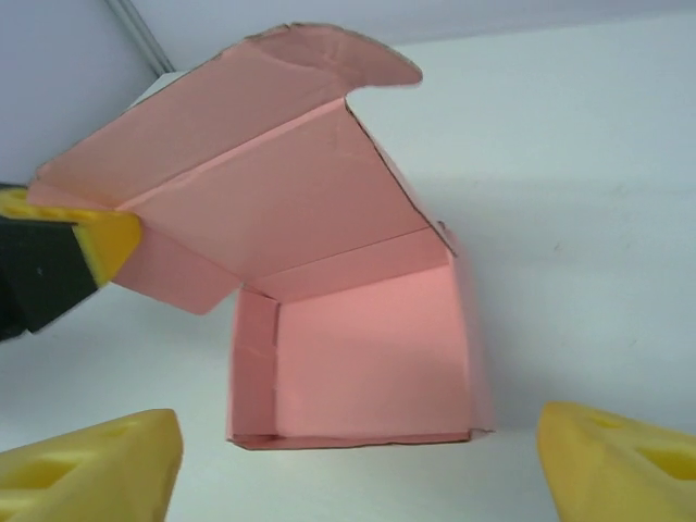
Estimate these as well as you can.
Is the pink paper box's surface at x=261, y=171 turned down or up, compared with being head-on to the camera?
Down.
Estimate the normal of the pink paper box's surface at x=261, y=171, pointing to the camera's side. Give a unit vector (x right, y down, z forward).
(0.04, 0.87, -0.50)
